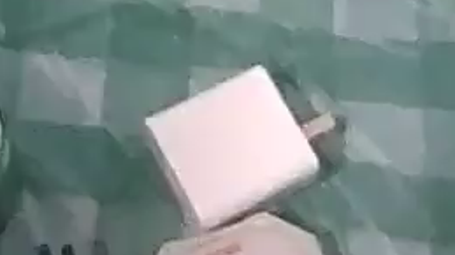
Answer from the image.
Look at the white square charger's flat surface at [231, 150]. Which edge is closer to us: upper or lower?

Lower

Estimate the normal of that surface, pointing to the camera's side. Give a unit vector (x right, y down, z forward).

(0.06, -0.34, -0.94)

